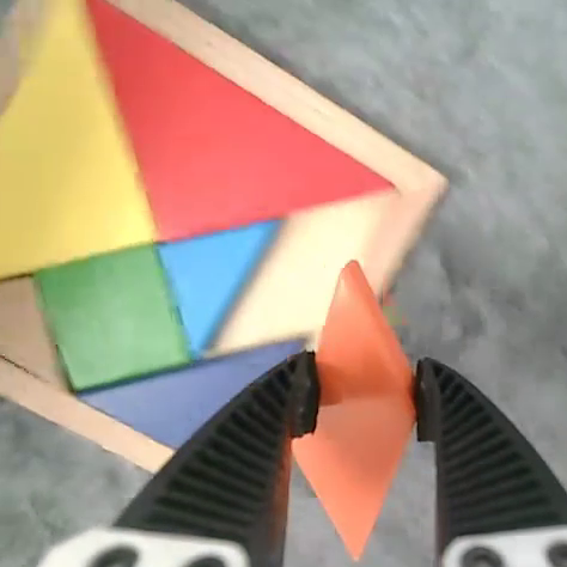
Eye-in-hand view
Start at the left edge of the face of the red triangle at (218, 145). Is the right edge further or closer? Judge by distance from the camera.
closer
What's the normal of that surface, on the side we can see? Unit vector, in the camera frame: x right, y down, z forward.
x=-0.12, y=0.12, z=-0.99
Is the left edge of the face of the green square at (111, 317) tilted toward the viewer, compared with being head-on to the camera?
nope
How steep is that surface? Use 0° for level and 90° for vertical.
1 degree
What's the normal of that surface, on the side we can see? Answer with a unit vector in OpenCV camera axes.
x=-0.11, y=0.11, z=-0.99
